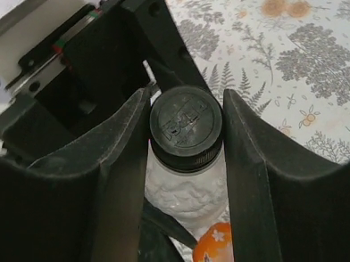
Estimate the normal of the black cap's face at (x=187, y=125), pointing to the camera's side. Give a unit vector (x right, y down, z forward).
(-0.10, -0.21, -0.97)
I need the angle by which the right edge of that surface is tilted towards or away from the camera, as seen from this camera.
Towards the camera by 4°.
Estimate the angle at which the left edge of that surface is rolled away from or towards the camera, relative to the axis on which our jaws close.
Away from the camera by 3°.
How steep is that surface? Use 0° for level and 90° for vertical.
29°.
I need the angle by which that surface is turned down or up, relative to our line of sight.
Up by 13°.
